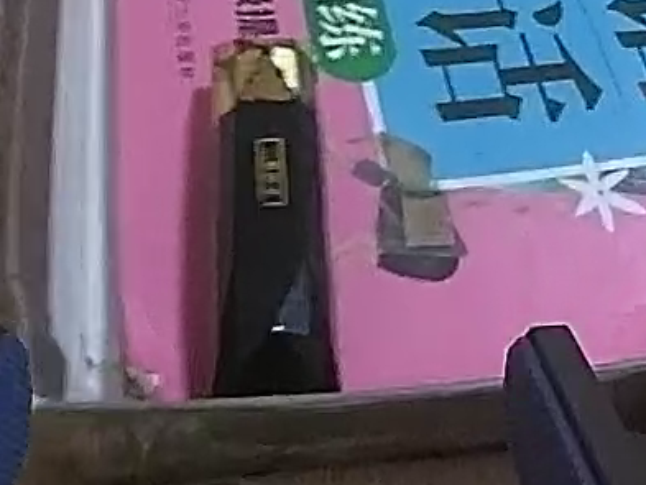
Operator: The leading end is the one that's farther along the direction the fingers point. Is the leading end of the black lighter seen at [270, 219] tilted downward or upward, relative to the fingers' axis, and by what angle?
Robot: 36 degrees upward
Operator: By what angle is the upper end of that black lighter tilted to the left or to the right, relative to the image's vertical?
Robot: 1 degree to the left
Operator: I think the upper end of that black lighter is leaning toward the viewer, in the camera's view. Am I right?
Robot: No
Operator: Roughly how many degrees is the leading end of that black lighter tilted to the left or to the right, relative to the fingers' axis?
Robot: 1 degree to the left
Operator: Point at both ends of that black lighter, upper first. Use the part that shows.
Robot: [267, 42] and [273, 396]
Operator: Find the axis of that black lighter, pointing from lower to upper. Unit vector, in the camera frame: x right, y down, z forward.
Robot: [-0.04, -0.87, 0.49]
